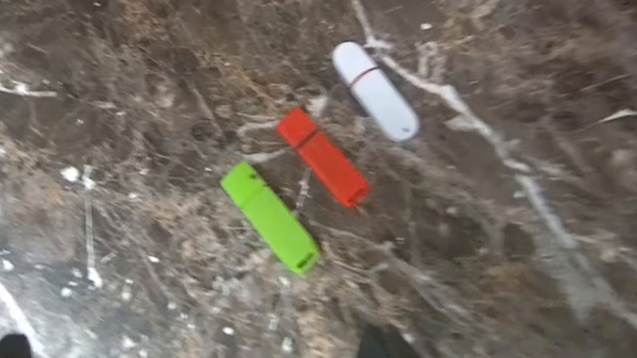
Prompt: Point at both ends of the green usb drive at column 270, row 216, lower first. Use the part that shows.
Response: column 310, row 268 and column 233, row 168

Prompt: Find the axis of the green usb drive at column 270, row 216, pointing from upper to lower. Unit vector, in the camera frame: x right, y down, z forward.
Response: [0.66, 0.74, -0.08]

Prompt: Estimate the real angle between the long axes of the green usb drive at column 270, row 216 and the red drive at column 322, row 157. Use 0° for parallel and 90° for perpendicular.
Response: 1°

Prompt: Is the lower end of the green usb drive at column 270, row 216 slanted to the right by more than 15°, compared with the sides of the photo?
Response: yes

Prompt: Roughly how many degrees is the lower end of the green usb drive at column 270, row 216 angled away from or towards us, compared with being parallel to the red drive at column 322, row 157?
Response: away from us by 1°

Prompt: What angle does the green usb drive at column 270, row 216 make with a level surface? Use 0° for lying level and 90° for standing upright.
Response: 0°

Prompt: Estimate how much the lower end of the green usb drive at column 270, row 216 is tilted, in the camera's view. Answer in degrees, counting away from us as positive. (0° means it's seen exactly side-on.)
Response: -5

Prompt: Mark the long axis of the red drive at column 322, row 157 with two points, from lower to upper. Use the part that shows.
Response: column 361, row 200 and column 286, row 116

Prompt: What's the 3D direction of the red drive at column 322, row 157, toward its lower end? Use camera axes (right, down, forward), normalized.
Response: [0.67, 0.74, -0.09]

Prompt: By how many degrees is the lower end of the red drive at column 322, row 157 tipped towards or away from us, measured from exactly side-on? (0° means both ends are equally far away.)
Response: towards us by 6°

